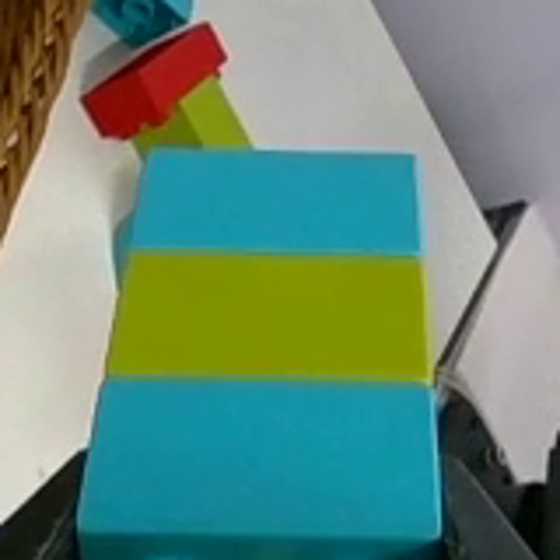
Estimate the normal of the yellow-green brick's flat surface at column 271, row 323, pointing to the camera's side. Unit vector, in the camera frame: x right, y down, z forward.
x=-0.01, y=-0.76, z=-0.65
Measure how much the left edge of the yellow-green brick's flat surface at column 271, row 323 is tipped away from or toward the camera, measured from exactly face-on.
away by 1 degree
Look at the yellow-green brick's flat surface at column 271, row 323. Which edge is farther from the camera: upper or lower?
upper
